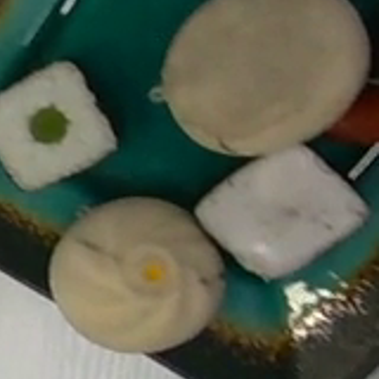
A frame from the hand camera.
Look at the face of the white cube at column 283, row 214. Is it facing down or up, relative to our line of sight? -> Down
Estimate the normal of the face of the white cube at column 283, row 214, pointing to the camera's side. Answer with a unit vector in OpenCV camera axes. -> [0.02, 0.18, -0.98]
